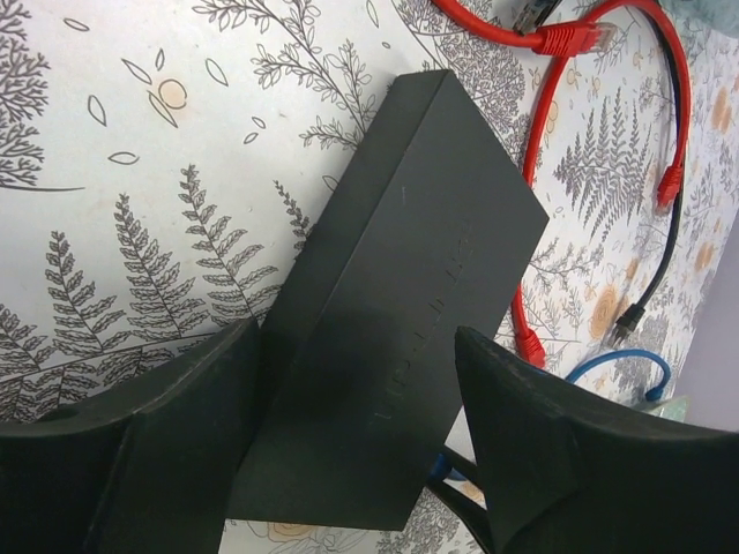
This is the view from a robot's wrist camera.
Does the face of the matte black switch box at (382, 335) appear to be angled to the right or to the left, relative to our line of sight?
Right.

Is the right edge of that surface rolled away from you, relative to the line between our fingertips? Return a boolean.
True

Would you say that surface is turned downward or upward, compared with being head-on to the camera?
Down.

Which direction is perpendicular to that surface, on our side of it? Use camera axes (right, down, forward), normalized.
(0.65, 0.23, -0.73)

